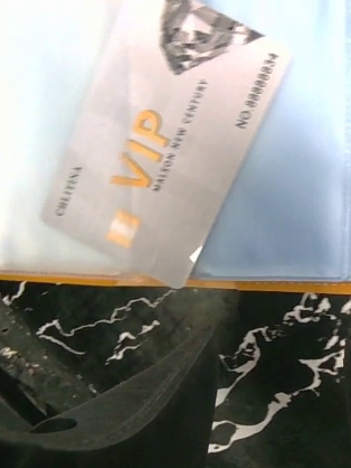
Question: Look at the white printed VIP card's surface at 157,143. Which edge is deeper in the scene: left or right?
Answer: left

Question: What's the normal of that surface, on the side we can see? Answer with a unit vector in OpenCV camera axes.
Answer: x=-0.26, y=0.14, z=-0.96

